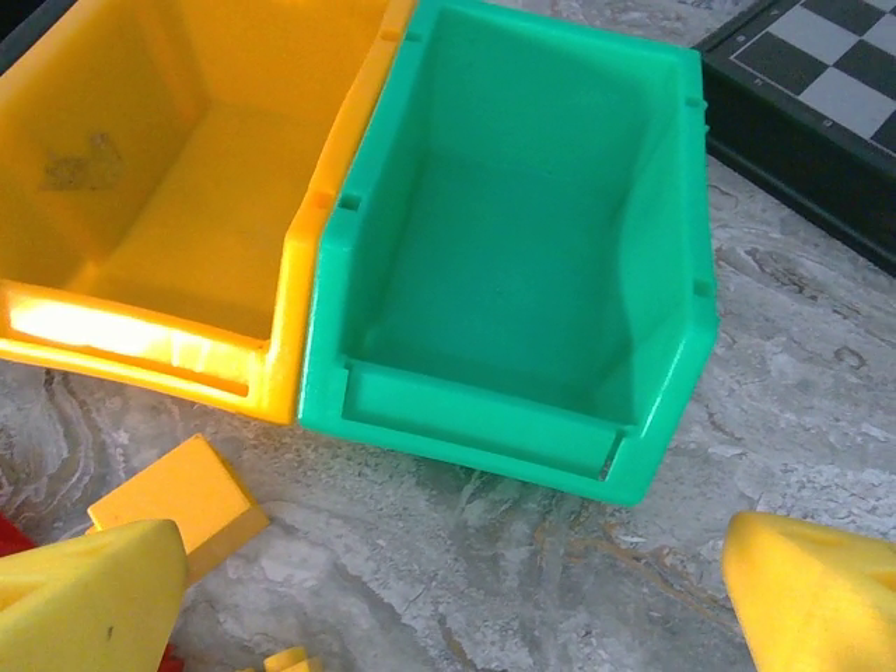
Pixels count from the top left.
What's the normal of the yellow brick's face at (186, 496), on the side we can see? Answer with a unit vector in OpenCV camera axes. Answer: x=0.13, y=-0.44, z=-0.89
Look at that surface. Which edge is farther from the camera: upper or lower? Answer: The upper edge.
